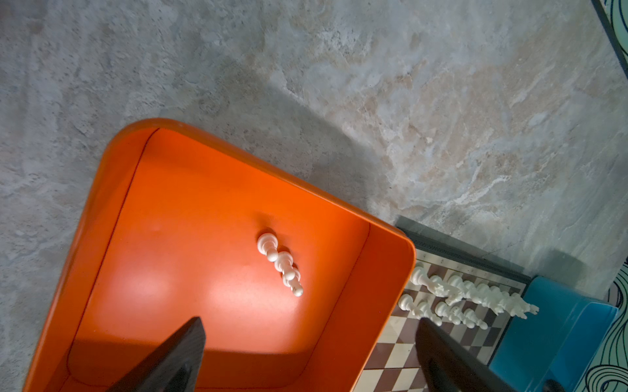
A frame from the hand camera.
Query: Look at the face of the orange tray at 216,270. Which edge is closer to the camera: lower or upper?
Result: the upper edge
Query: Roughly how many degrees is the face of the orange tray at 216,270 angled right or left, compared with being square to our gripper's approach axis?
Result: right by 21°
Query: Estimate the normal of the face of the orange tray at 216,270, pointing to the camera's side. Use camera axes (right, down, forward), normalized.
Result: [0.38, 0.24, -0.89]
